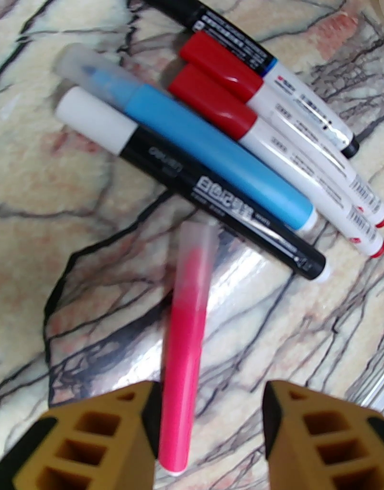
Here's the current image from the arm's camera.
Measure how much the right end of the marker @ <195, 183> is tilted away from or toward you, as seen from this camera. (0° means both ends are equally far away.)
away by 15°
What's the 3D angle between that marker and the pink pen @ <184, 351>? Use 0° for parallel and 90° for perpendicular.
67°
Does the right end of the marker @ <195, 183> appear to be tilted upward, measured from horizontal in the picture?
no
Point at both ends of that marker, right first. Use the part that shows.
<329, 275> and <61, 98>
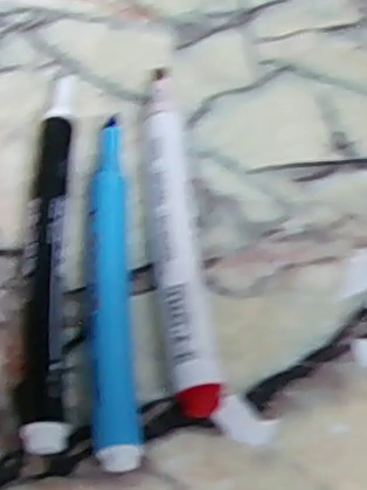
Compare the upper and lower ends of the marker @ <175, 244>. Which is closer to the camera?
lower
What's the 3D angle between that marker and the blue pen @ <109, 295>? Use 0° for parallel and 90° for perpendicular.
5°
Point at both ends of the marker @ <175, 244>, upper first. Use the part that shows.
<161, 69> and <205, 418>
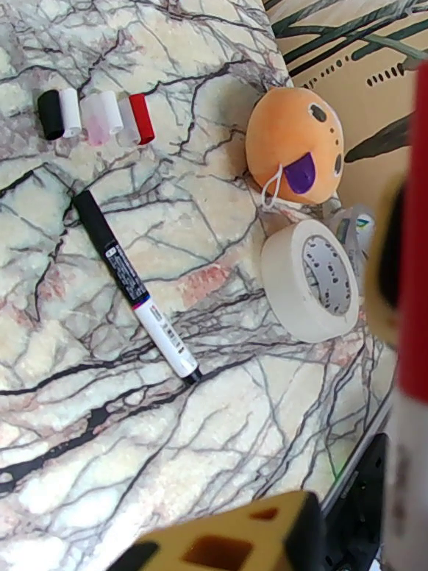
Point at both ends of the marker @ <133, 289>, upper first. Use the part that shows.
<79, 193> and <196, 382>
